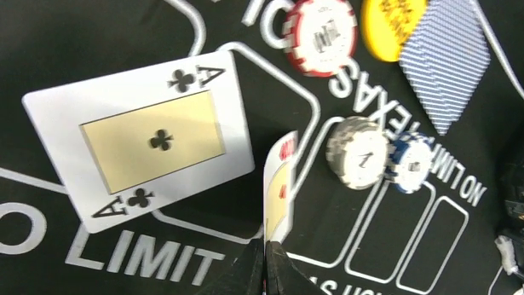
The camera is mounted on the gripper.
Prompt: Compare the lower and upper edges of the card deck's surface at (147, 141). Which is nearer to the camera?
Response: Upper

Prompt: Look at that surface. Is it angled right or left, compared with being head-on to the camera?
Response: Right

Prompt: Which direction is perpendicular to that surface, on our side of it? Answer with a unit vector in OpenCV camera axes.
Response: x=0.51, y=0.18, z=-0.84

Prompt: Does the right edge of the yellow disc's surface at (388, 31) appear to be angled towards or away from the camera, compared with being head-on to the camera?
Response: Away

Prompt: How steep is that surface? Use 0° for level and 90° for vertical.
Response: 1 degree

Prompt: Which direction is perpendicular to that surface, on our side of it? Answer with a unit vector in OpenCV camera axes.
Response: x=0.50, y=0.20, z=-0.84

